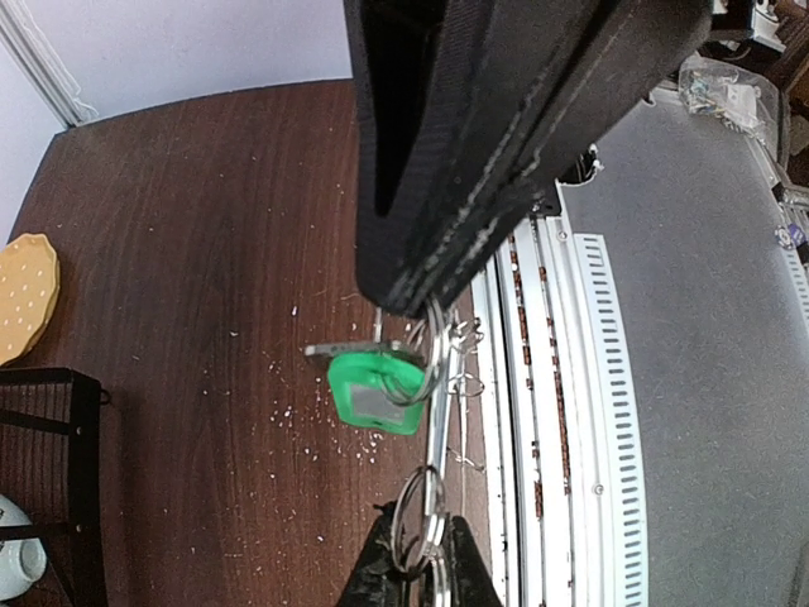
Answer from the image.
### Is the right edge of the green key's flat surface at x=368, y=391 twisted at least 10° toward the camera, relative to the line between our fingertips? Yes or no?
yes

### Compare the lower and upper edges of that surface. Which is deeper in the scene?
the lower edge

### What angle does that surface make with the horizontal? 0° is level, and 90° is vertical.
49°

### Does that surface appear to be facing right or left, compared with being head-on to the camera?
left

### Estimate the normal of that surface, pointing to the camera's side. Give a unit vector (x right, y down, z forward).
(-0.39, 0.35, -0.85)

